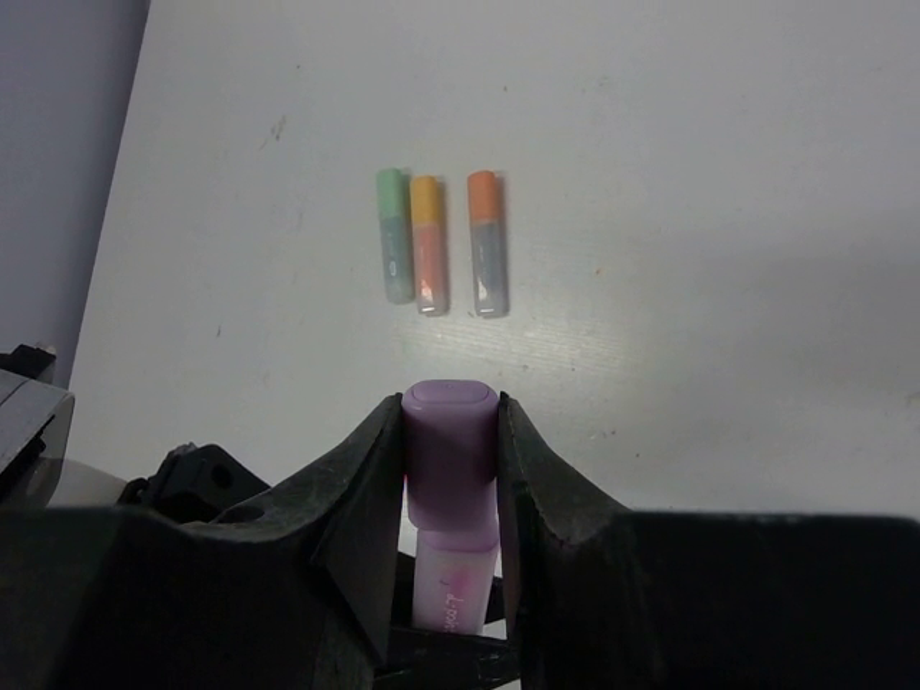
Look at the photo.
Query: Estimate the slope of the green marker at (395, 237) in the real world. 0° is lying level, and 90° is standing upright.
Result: 4°.
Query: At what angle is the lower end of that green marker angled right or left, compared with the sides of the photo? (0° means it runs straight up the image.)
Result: Right by 5°.
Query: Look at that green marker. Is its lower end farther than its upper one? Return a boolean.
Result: False
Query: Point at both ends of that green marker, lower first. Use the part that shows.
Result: (402, 303) and (389, 168)
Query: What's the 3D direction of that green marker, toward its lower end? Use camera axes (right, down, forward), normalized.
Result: x=0.10, y=0.99, z=-0.10
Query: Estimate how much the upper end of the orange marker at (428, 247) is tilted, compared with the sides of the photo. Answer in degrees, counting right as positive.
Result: -3
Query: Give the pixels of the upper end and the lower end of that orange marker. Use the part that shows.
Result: (424, 176) and (432, 315)
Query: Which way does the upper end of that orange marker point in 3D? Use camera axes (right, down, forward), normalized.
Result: x=-0.06, y=-1.00, z=0.06
